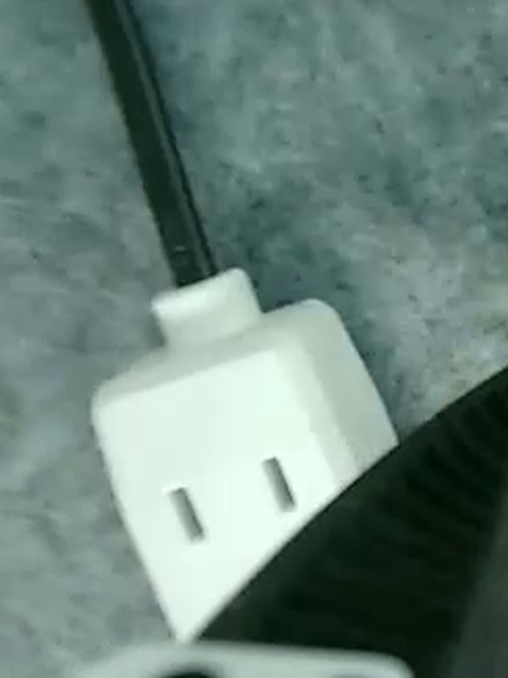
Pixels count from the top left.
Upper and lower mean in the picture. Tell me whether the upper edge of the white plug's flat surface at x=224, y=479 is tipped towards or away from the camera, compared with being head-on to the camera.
towards
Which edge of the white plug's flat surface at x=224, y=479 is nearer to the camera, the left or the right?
right
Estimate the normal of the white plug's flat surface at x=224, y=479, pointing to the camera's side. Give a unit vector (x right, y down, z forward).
x=-0.30, y=0.27, z=-0.92
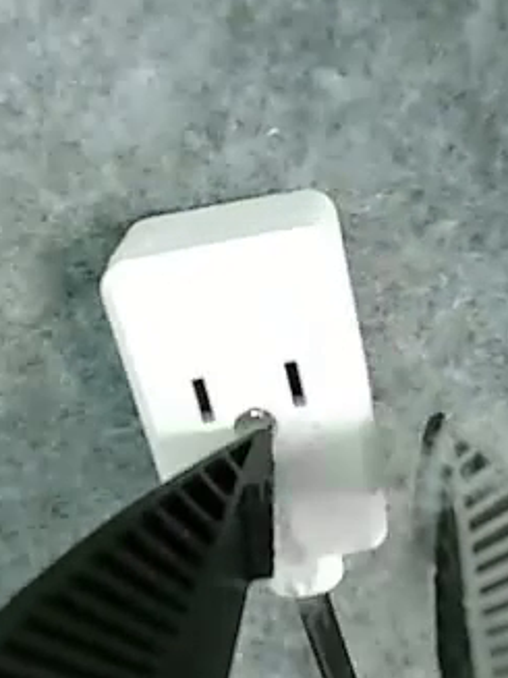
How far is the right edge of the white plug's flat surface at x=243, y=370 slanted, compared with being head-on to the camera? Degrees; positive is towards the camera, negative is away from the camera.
4
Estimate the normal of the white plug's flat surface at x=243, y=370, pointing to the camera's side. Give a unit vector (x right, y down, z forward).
x=-0.05, y=0.46, z=-0.88
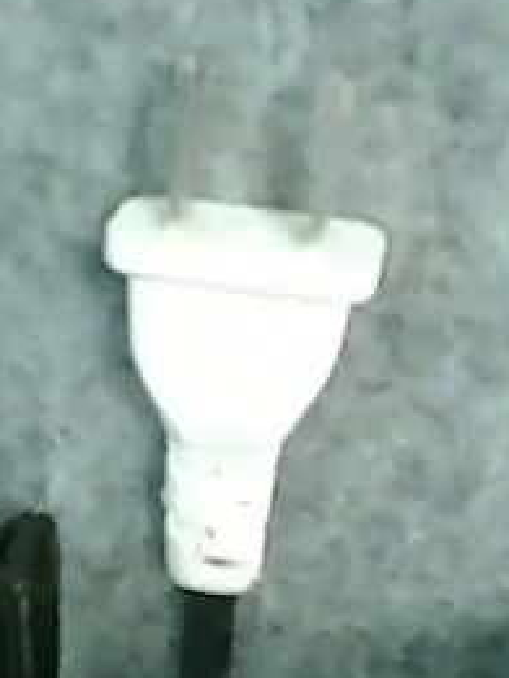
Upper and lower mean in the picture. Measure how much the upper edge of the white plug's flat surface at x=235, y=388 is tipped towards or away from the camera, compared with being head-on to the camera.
towards by 21 deg
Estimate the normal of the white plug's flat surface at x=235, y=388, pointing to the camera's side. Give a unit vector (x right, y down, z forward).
x=-0.08, y=0.32, z=-0.95
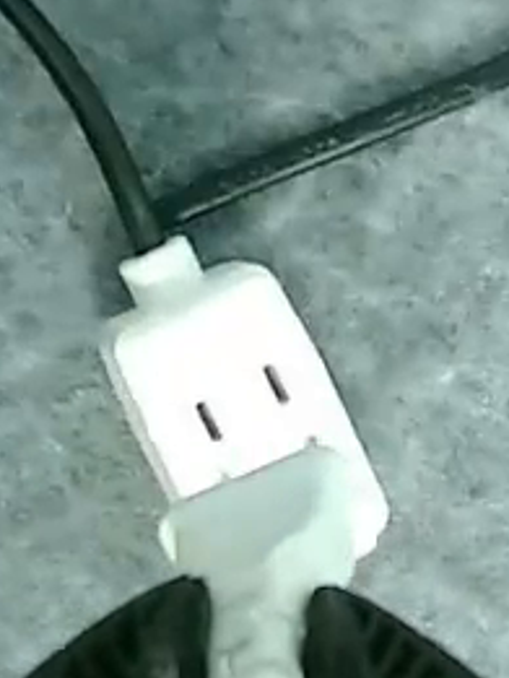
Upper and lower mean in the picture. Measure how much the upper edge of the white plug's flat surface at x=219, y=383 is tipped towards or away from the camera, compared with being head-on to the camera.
towards by 4 deg
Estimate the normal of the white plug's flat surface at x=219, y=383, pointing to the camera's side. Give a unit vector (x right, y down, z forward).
x=0.16, y=0.03, z=-0.99
